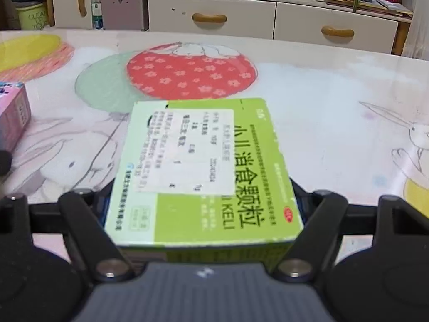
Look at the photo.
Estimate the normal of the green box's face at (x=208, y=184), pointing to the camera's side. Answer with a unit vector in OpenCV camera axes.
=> [0.02, -0.67, -0.74]
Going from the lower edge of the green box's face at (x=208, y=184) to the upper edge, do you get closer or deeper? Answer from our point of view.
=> deeper
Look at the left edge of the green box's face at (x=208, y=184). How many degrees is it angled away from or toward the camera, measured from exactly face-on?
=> 1° toward
